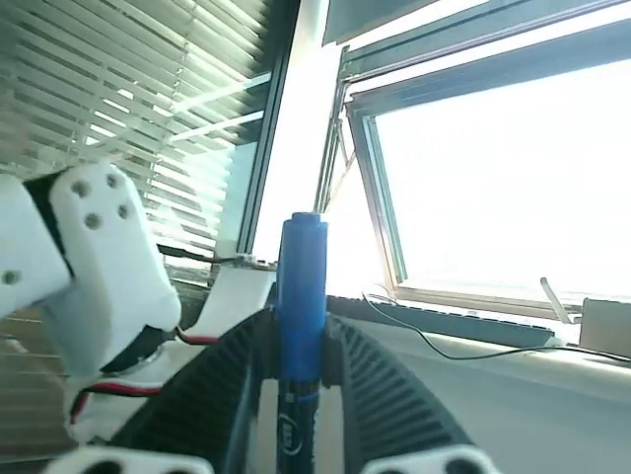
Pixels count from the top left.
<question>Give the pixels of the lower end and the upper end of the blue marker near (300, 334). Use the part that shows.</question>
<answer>(295, 473) and (304, 213)</answer>
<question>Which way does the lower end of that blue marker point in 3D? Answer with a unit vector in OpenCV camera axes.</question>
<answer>x=-0.04, y=1.00, z=0.05</answer>
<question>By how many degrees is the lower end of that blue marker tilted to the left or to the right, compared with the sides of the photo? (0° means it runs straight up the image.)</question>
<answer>2 degrees left</answer>
